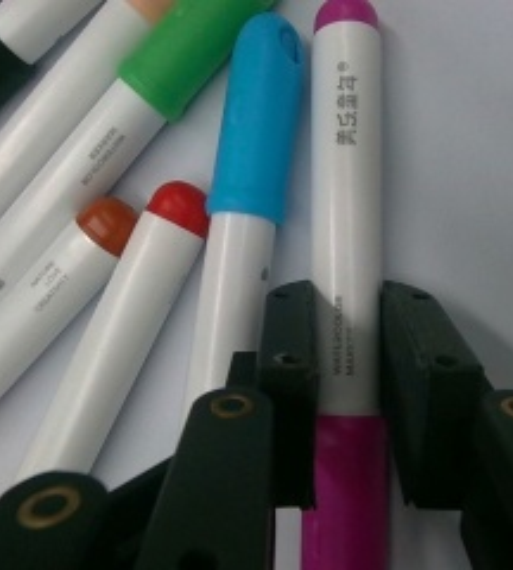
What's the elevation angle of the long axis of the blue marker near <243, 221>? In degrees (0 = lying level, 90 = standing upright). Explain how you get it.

Ends: upper <278, 14>; lower <211, 413>
Axis, lower to upper (right, down, forward): x=0.16, y=-0.98, z=0.06
Up: x=-0.31, y=-0.12, z=-0.94
Result: 1°

